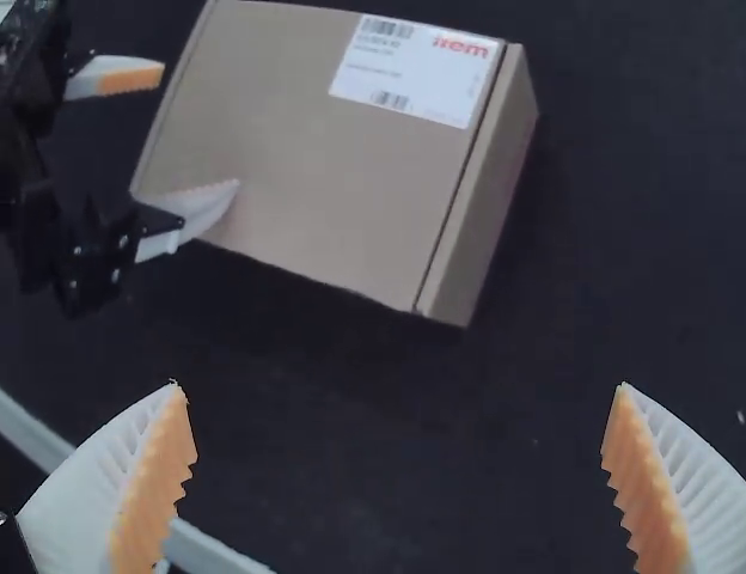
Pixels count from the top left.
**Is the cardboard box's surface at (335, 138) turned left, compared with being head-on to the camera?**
Yes.

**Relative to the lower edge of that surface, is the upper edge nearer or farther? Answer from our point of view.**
Farther.

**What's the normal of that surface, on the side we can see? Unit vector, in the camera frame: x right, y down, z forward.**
(-0.37, -0.10, -0.93)

